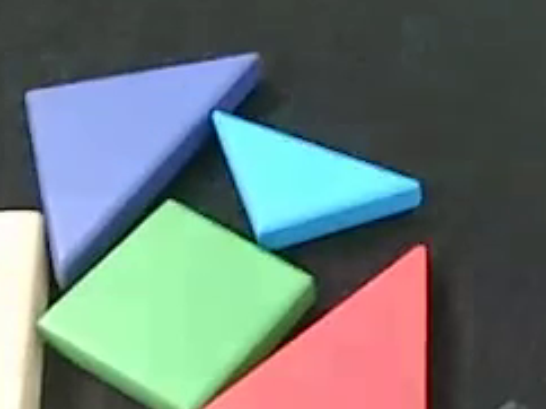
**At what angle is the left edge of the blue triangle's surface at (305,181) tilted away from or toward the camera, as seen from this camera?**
8 degrees away

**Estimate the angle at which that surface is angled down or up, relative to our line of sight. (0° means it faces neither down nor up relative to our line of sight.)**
35 degrees up

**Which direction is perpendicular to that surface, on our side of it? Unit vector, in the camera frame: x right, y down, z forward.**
[-0.14, -0.56, -0.82]

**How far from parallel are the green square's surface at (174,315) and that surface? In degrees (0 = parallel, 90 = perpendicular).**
2 degrees

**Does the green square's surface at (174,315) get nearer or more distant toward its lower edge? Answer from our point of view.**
nearer

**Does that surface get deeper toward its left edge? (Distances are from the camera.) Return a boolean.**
true

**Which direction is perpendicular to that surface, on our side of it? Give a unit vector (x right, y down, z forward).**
[-0.14, -0.53, -0.84]

